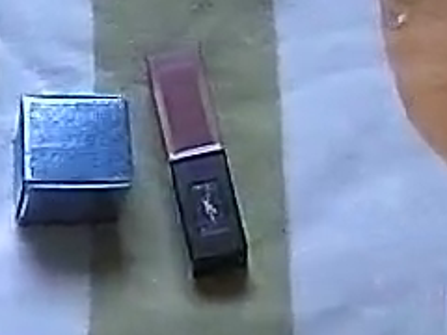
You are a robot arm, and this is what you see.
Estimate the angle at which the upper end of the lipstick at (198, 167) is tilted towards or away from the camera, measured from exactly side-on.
away from the camera by 20°
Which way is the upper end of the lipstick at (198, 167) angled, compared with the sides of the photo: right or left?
left
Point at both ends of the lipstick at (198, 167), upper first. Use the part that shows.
(169, 55) and (226, 279)
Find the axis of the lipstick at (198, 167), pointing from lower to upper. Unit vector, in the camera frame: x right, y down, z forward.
[-0.25, -0.91, 0.33]
